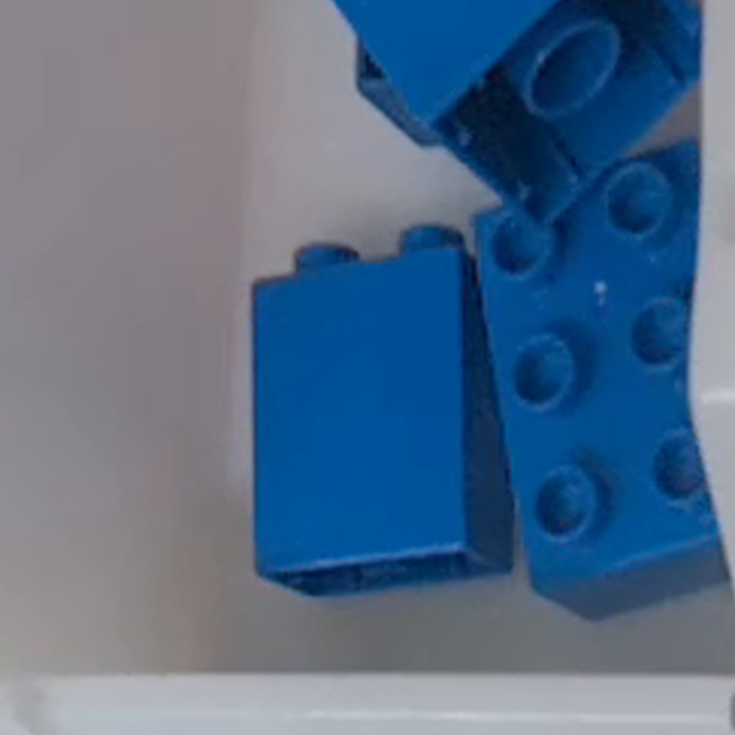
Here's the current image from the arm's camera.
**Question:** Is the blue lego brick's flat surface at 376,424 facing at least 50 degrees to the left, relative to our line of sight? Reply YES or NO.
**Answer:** NO

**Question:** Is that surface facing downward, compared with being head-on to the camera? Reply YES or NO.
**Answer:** NO

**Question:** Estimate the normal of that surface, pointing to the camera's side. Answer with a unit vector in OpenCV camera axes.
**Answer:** (-0.48, -0.28, -0.83)

